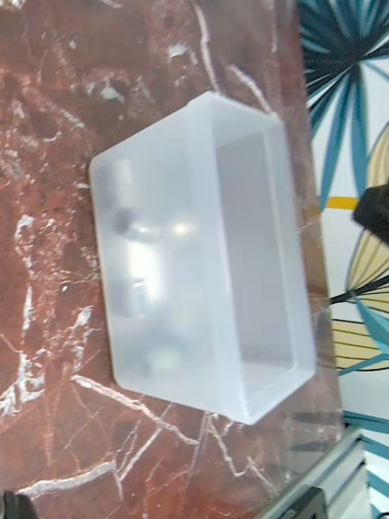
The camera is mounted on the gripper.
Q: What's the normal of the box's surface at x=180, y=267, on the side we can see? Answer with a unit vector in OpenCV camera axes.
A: x=-0.51, y=0.06, z=-0.86
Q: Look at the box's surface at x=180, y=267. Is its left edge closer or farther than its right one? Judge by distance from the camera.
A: Farther
